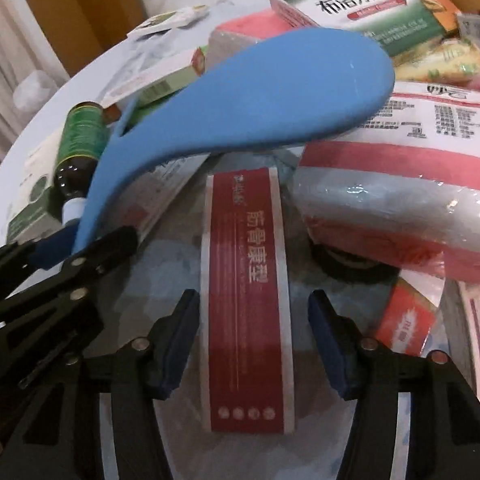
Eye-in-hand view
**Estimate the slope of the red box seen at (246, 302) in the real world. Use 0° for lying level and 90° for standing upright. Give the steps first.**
Ends: upper (246, 167); lower (247, 436)
Axis, lower to upper (right, down, forward): x=0.01, y=-0.92, z=0.39
Up: x=-0.20, y=-0.39, z=-0.90
Result: 0 degrees.

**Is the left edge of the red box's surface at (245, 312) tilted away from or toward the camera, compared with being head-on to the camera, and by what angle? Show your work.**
Normal (right, down, forward): x=-0.20, y=-0.39, z=-0.90
Result: 11 degrees away from the camera.

